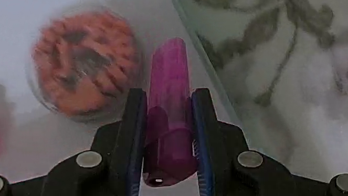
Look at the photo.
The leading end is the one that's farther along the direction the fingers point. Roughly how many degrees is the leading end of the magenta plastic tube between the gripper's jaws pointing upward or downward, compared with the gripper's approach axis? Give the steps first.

Ends: upper (170, 37); lower (169, 187)
Axis, lower to upper (right, down, forward): [0.00, -0.71, 0.70]
Fingers: [-0.03, -0.50, 0.87]
Result: 16 degrees up

